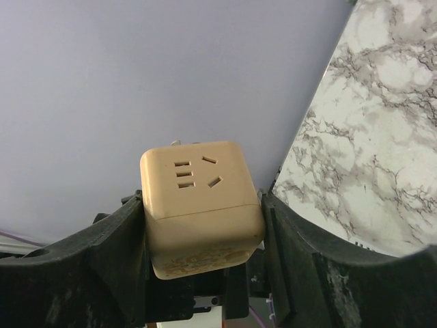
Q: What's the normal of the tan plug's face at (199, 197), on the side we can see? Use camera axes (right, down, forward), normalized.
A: (0.07, -0.56, -0.82)
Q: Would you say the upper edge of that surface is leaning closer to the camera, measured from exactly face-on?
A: No
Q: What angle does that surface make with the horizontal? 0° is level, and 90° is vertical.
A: 73 deg
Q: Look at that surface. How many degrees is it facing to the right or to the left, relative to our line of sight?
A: 1 deg to the right
